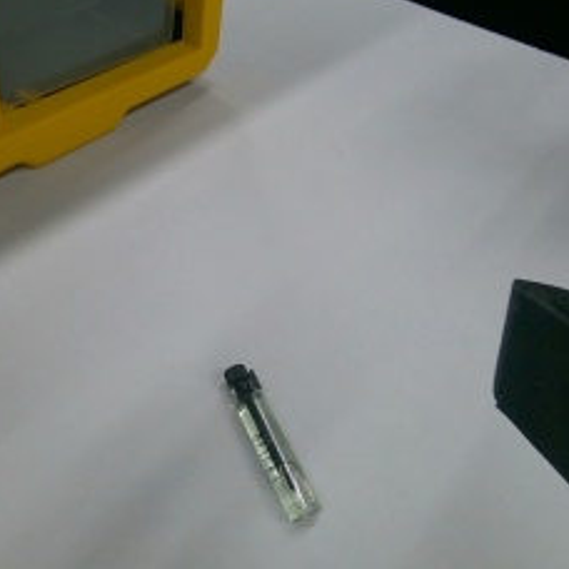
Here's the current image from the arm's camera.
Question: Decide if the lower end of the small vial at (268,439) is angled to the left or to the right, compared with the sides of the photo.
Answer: Right.

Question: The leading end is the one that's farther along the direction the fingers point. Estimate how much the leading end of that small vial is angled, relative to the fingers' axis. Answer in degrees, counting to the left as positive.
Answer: 23

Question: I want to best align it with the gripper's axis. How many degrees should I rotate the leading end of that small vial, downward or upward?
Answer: Turn it 34 deg down.

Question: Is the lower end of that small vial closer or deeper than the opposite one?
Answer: Closer.

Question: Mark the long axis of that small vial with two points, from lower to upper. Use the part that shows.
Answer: (305,520) and (234,366)

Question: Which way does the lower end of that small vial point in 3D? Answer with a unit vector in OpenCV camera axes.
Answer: [0.44, 0.75, -0.50]

